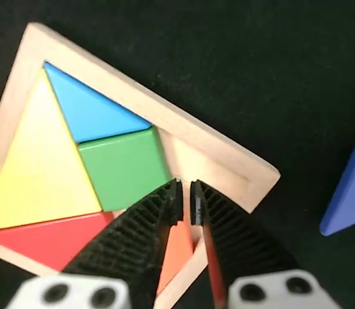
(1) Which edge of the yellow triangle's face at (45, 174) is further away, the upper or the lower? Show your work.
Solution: Normal (right, down, forward): (-0.11, 0.38, -0.92)
Result: The lower edge.
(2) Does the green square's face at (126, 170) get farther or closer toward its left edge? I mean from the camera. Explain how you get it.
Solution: Normal (right, down, forward): (-0.11, 0.41, -0.90)
Result: Farther.
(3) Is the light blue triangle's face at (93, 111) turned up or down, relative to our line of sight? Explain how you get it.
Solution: Normal (right, down, forward): (-0.11, 0.40, -0.91)
Result: Down.
